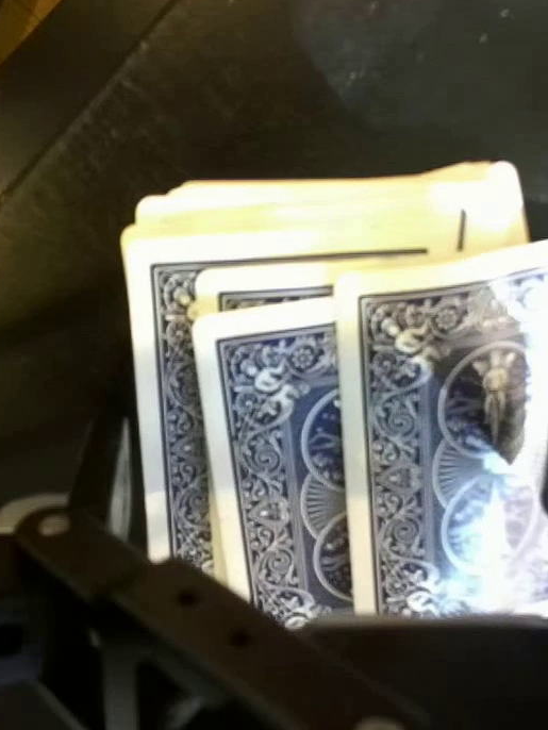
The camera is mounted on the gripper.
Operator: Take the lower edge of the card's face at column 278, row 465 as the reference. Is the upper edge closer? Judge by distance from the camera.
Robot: Yes.
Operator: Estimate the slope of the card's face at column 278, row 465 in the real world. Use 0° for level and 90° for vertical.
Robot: 1 degree.
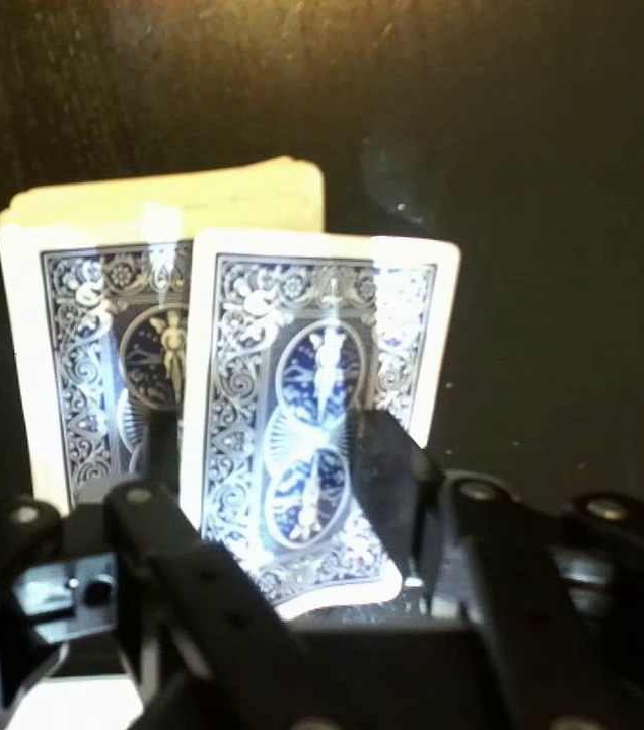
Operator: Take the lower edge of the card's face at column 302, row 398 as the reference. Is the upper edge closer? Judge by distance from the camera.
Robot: Yes.
